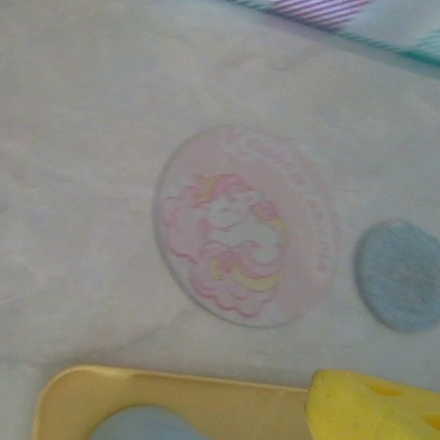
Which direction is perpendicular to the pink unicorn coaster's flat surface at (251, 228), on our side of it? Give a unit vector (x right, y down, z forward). x=0.49, y=-0.22, z=-0.84
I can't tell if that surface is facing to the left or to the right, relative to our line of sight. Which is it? right
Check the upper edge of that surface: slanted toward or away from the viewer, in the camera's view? away
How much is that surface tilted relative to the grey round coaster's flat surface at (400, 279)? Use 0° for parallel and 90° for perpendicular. 1°
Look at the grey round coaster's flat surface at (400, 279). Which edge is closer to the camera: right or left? left
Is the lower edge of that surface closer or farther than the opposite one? closer
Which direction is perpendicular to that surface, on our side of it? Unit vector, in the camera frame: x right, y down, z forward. x=0.47, y=-0.23, z=-0.85
